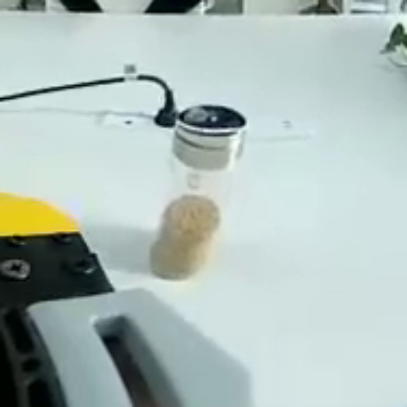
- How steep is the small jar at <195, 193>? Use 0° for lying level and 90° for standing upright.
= 87°
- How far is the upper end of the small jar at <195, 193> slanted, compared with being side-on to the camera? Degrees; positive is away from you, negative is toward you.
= -33
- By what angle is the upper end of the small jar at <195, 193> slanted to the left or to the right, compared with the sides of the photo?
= to the right by 11°
